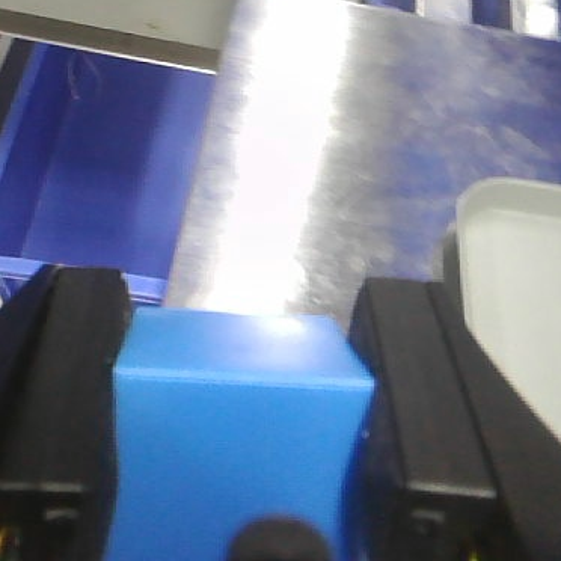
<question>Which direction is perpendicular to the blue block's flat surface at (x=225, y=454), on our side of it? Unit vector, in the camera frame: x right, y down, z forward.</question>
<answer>x=0.10, y=0.31, z=-0.95</answer>
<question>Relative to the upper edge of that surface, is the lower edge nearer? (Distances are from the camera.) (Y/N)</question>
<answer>N</answer>
